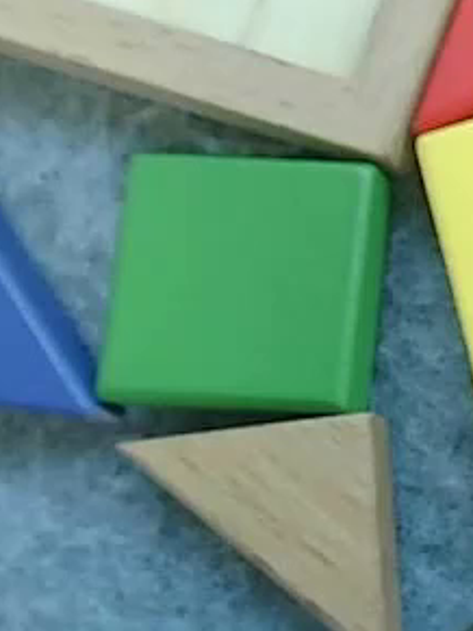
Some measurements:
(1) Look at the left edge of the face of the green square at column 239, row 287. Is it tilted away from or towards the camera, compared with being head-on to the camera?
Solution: away
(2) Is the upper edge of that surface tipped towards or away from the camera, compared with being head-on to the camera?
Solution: away
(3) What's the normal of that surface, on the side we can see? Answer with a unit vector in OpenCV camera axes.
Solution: x=-0.44, y=-0.21, z=-0.87
